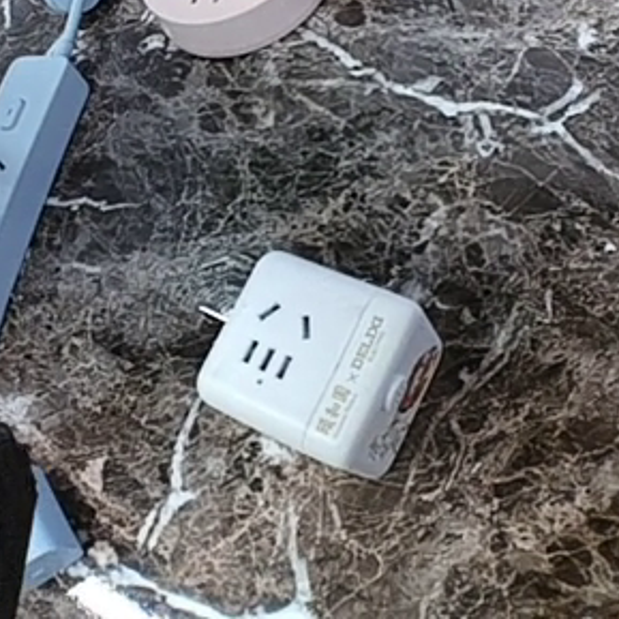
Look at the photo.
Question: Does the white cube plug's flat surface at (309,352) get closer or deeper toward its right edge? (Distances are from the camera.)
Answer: Closer.

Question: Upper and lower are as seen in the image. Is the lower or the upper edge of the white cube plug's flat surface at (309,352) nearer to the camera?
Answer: Lower.

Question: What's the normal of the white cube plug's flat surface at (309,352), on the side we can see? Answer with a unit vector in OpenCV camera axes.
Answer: (-0.31, -0.31, -0.90)

